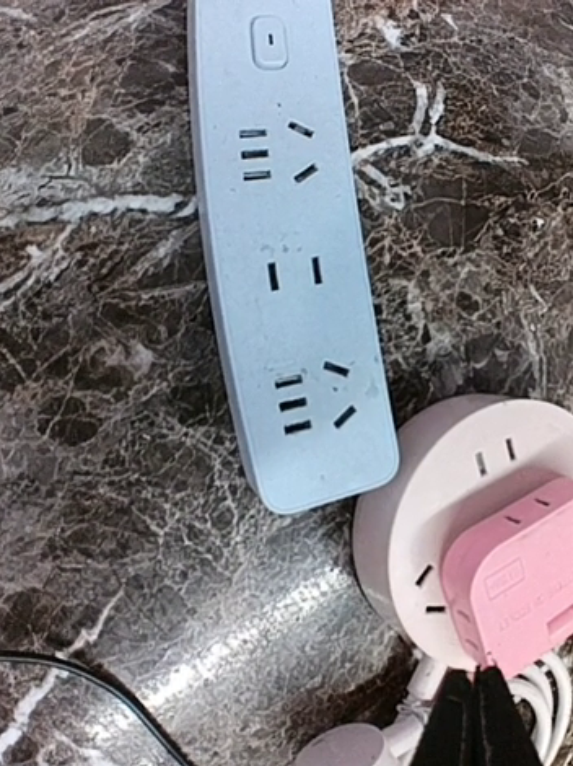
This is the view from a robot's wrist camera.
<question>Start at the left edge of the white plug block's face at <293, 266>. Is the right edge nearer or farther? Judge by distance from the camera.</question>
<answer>Farther</answer>
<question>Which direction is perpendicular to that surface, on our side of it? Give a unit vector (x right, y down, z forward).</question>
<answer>(0.26, 0.03, -0.96)</answer>
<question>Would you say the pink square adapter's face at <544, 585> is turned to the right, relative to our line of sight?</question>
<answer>Yes</answer>
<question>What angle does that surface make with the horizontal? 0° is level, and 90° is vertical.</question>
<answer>3 degrees</answer>
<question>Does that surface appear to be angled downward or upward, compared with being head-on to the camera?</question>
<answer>Down</answer>
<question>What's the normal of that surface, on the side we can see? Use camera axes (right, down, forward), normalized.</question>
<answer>(0.27, 0.08, -0.96)</answer>
